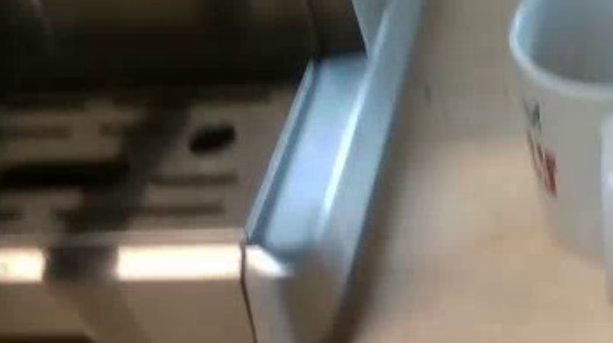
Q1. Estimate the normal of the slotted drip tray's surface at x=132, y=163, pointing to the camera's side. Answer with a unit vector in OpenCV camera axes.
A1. [-0.28, -0.73, -0.63]

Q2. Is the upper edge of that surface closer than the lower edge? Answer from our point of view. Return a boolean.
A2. False

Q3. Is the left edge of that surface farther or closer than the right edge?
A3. Farther.

